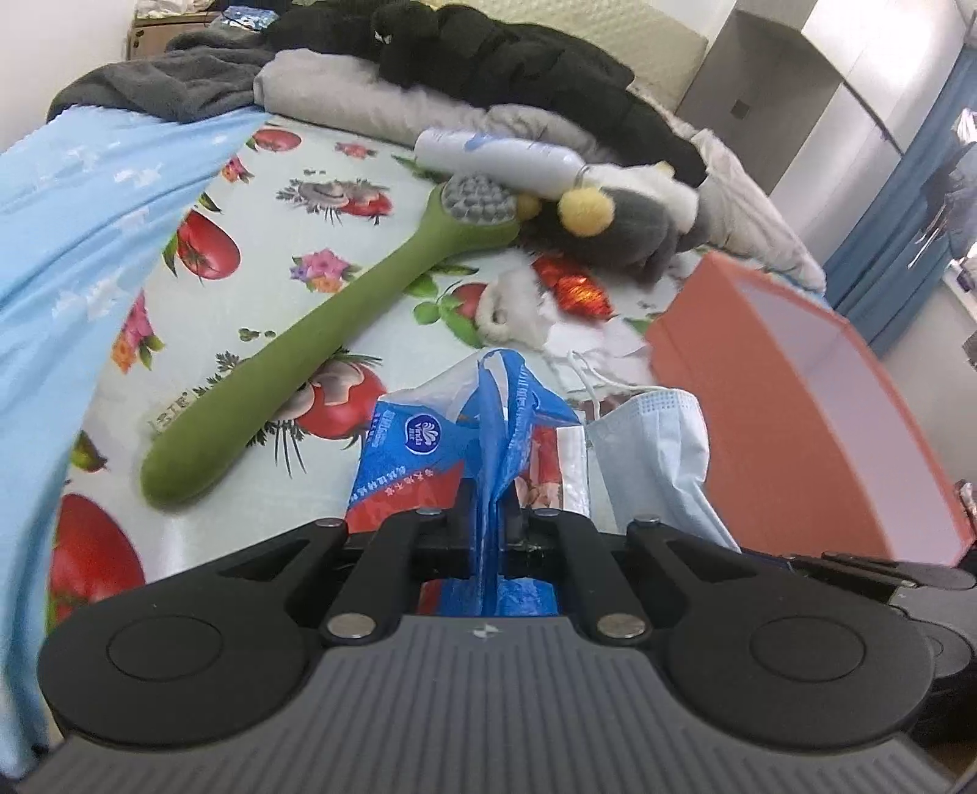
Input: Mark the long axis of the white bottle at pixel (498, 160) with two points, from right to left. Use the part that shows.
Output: (581, 182) and (415, 144)
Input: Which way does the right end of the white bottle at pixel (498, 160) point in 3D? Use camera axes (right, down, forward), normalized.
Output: [0.81, 0.44, -0.38]
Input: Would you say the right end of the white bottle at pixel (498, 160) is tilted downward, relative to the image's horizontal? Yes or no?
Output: Yes.
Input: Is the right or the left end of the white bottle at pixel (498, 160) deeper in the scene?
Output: The left end.
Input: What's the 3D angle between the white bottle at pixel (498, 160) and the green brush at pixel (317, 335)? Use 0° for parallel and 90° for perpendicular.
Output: 76°.
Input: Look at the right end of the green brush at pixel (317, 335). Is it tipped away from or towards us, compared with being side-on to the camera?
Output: Away from us.
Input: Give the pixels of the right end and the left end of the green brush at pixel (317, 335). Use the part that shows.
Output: (507, 187) and (149, 503)
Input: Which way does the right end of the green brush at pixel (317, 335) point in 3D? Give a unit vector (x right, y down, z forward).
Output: [0.36, -0.61, 0.70]
